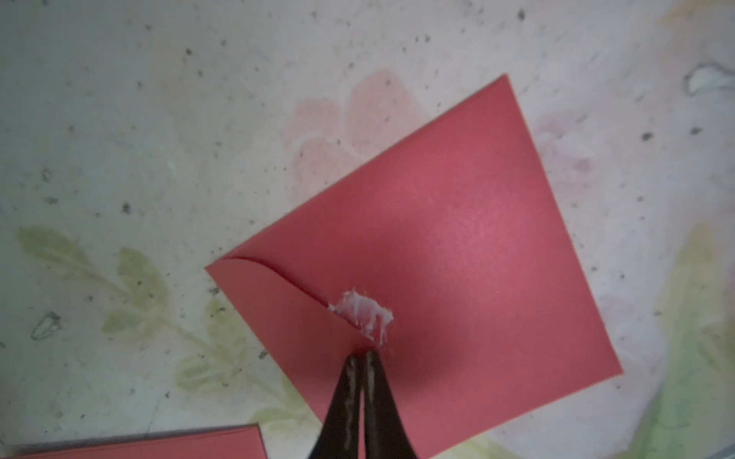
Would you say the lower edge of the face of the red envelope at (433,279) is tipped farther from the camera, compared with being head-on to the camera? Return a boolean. True
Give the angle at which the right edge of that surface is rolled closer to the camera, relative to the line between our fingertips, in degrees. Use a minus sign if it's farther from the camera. 0
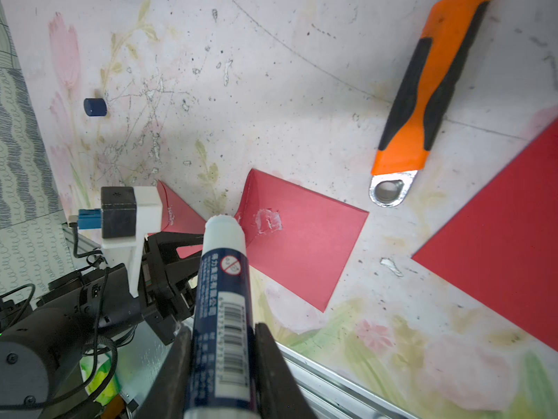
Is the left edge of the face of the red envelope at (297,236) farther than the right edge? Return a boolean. True
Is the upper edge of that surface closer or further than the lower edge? Closer
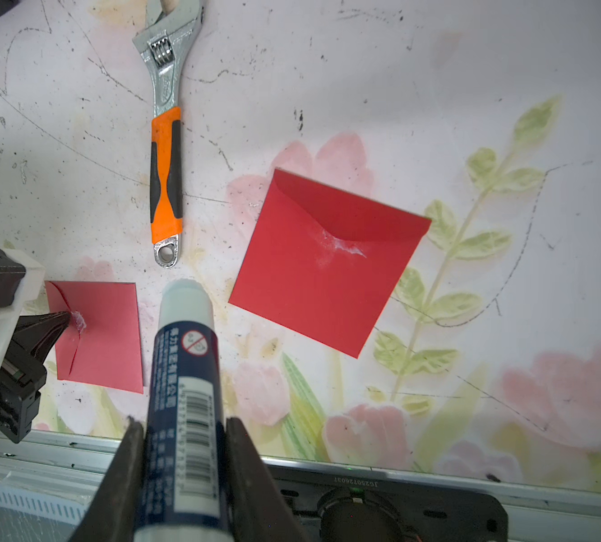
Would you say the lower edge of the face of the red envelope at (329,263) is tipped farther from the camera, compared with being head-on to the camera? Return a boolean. True
